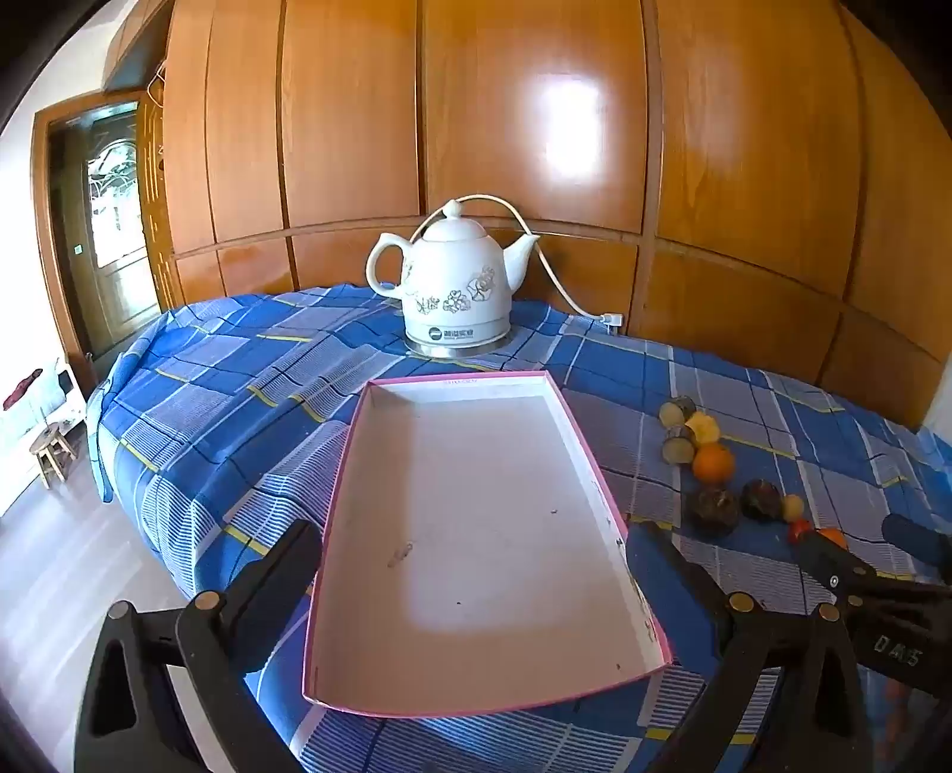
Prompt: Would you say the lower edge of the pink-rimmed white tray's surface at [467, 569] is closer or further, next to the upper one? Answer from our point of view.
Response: Closer

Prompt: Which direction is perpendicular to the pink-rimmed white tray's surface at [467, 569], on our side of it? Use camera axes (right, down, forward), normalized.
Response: (-0.01, -0.85, -0.52)

